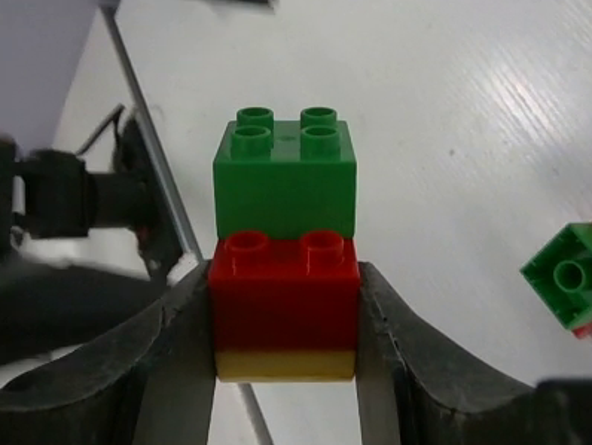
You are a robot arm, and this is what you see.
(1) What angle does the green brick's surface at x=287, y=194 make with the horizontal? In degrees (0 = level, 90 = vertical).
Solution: 56 deg
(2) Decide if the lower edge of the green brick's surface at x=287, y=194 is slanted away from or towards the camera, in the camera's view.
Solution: away
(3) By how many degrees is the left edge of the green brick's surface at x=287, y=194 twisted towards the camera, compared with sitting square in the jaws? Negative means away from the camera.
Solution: 2
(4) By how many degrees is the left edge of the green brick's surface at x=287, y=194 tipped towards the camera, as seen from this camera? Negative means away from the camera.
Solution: -1
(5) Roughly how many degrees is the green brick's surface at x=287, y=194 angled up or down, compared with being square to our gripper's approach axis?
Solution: up by 26 deg
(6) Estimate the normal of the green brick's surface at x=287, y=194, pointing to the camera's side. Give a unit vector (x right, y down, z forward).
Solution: (0.00, 0.44, -0.90)
